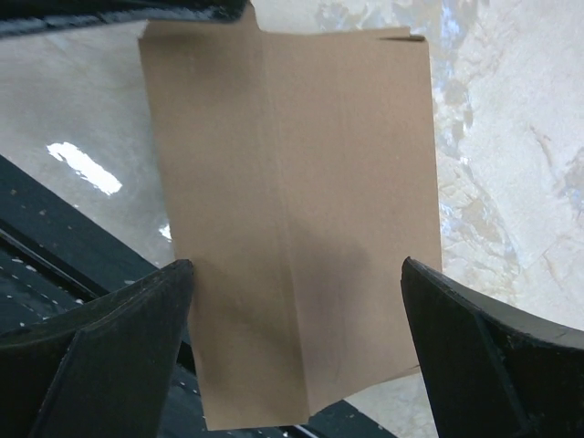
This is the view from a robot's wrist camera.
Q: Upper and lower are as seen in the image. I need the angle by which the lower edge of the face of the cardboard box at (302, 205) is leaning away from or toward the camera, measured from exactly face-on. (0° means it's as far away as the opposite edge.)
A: 2° away from the camera
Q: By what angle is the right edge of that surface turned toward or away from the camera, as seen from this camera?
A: 22° away from the camera
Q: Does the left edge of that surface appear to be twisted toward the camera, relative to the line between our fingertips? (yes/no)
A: yes
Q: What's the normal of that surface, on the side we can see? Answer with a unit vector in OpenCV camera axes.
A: [0.34, 0.06, -0.94]
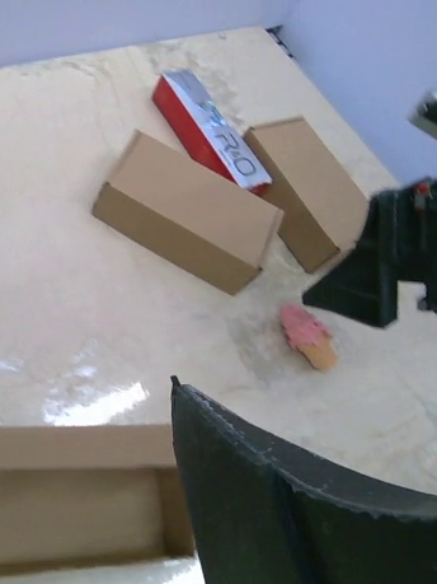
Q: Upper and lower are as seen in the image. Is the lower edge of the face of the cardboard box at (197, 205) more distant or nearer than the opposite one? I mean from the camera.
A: nearer
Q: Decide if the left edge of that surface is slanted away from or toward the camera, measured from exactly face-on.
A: toward the camera
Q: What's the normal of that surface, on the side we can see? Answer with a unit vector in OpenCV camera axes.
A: [0.47, -0.44, -0.77]
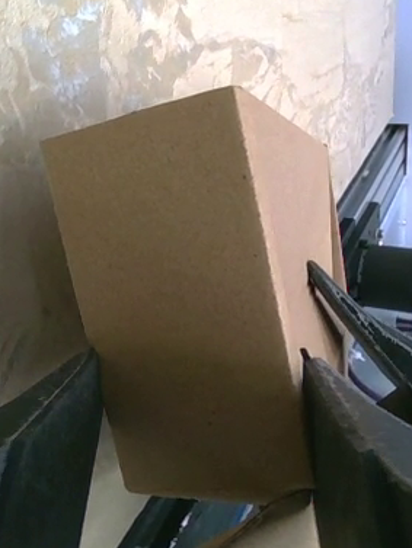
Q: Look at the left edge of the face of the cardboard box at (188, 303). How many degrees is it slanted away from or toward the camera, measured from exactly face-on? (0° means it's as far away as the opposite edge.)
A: 20° away from the camera
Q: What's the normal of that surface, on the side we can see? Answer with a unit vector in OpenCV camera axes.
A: [-0.31, 0.17, -0.93]
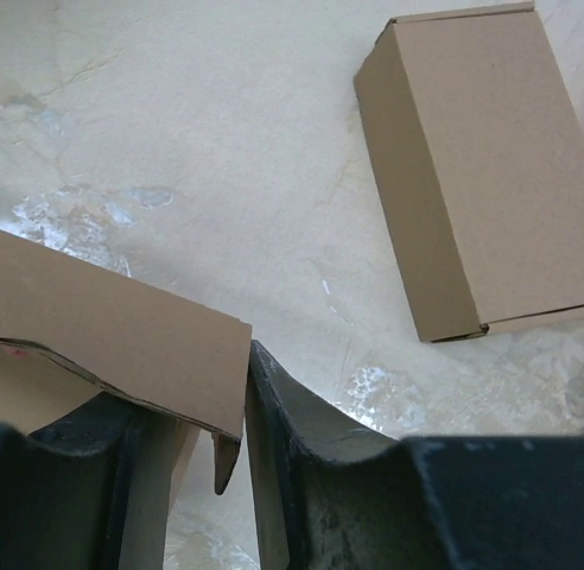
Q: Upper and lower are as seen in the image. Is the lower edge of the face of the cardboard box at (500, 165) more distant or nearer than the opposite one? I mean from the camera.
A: nearer
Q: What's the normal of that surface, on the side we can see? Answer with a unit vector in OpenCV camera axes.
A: [0.24, -0.21, -0.95]
